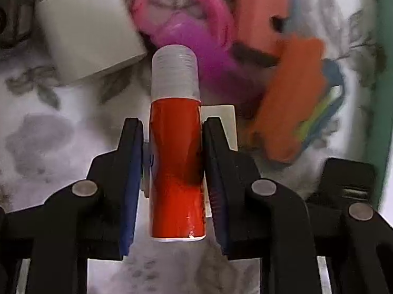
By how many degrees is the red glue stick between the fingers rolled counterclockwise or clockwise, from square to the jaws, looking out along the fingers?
1° counterclockwise.
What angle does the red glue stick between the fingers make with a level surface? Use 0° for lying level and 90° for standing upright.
13°.
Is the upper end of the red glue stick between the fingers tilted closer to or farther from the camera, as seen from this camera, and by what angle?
11° farther from the camera.
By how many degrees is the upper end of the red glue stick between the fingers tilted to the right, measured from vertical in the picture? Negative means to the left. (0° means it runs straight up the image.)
-1
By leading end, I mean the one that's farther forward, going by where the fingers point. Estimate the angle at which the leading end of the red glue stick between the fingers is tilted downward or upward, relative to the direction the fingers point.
47° upward.
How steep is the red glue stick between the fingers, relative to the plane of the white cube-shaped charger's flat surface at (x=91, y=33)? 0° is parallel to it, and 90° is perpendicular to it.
13°.
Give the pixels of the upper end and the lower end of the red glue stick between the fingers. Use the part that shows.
(x=173, y=44) and (x=177, y=241)
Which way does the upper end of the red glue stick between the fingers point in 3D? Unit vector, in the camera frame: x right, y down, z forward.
[-0.04, -0.99, 0.16]
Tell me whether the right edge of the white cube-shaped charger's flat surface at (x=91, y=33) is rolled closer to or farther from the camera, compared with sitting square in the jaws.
Farther from the camera.
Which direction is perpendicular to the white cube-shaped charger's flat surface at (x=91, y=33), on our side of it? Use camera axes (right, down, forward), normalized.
[0.34, 0.06, -0.94]
